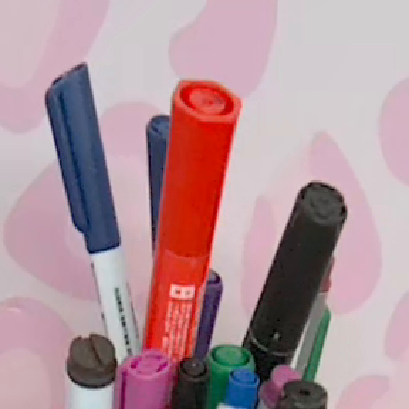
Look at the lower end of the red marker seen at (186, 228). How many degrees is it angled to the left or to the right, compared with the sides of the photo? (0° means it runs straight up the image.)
left by 8 degrees
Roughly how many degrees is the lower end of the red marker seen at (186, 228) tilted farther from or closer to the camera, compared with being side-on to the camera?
farther by 31 degrees
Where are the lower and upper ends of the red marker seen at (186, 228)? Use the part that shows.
(167, 359) and (208, 82)
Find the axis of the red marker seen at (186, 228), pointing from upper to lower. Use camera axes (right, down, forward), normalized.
[-0.17, 0.85, 0.49]
